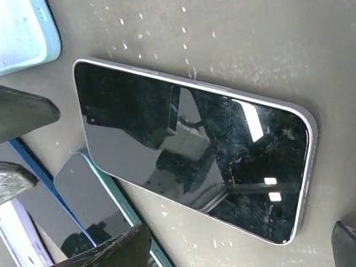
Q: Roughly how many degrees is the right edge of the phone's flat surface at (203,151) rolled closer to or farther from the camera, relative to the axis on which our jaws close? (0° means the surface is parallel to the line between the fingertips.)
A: closer to the camera by 31°
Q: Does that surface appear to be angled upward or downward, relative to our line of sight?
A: downward
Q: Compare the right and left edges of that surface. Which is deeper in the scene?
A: the left edge
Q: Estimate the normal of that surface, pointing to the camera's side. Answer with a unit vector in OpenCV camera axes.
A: (-0.66, 0.31, -0.69)
